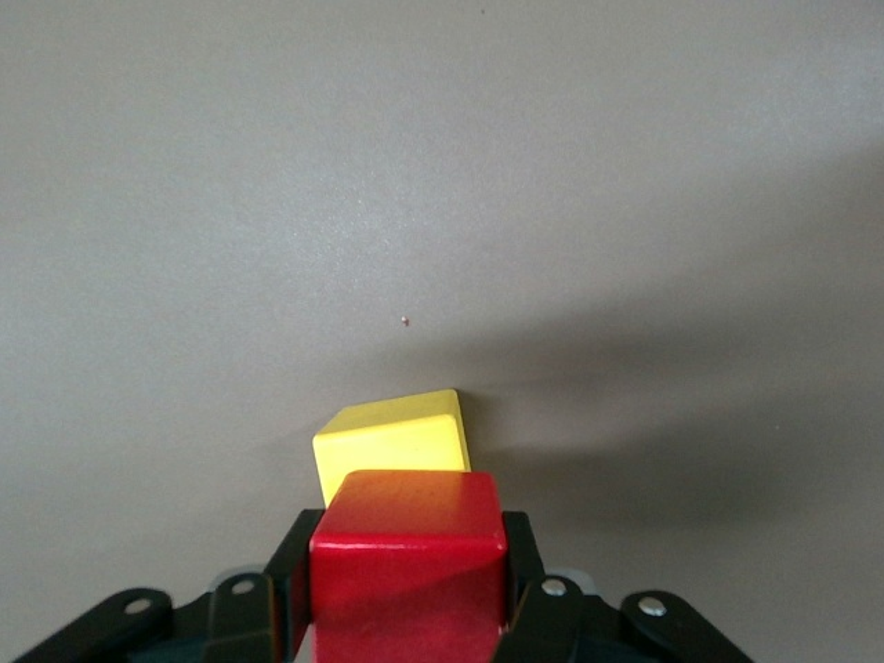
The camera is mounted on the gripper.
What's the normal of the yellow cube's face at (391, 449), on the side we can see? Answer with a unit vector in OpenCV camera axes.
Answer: [-0.03, 0.05, -1.00]
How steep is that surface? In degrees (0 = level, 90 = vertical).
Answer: 3 degrees.
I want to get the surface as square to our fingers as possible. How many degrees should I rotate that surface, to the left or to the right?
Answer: Turn it 1 degree to the right.
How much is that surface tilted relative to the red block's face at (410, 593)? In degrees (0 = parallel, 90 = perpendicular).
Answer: 2 degrees.
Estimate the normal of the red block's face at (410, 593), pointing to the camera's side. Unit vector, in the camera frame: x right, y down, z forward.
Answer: [-0.02, 0.08, -1.00]
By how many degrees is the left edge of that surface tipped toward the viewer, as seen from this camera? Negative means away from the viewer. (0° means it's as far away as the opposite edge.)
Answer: -5
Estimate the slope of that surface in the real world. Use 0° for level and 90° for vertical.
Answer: 2 degrees.
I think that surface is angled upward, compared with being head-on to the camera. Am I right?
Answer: No.
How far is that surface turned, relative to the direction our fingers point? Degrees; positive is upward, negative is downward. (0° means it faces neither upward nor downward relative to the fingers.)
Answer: 0
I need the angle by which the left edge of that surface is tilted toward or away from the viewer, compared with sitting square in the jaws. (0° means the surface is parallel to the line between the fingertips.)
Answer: 0 degrees.
